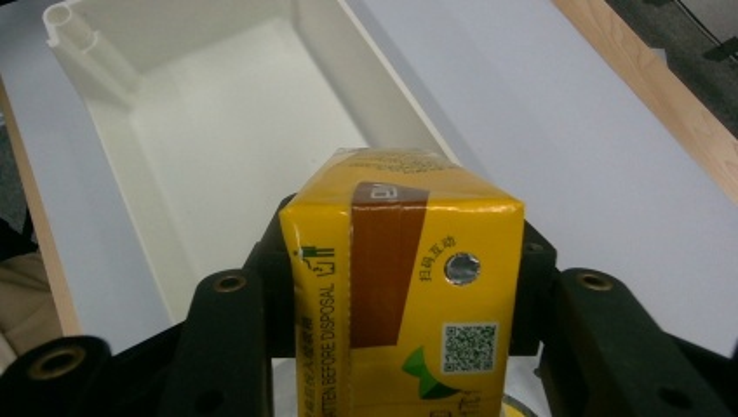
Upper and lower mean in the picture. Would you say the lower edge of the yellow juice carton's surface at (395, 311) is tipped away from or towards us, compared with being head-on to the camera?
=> away from us
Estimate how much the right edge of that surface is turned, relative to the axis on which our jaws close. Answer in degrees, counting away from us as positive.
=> -1
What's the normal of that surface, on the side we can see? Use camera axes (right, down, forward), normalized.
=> (0.00, 0.21, -0.98)
